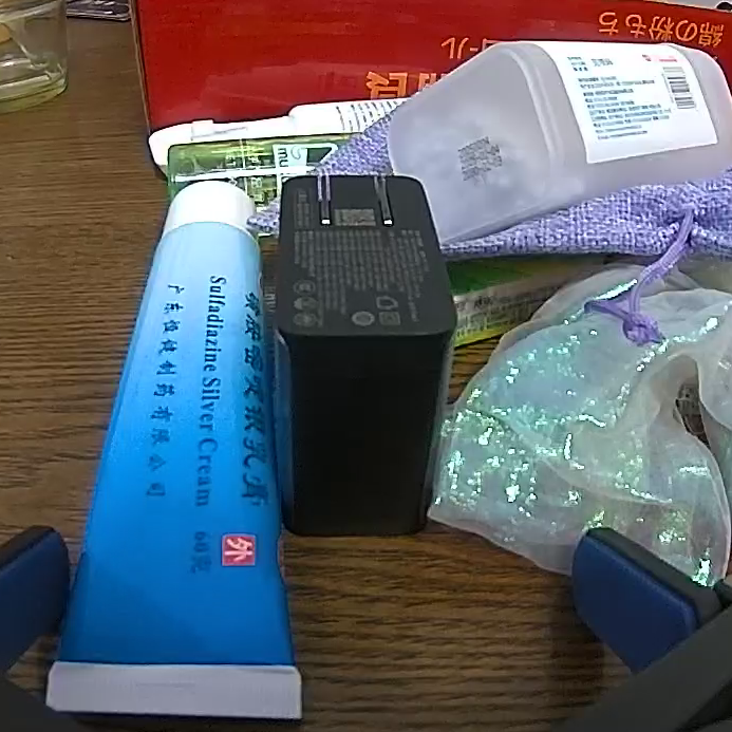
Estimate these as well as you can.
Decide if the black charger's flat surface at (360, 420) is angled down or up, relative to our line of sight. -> Down.
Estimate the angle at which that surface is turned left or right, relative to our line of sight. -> 3° right.
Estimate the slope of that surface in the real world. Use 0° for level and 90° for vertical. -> 90°.
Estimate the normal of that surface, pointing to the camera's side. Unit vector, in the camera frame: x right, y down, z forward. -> x=0.05, y=0.64, z=-0.77
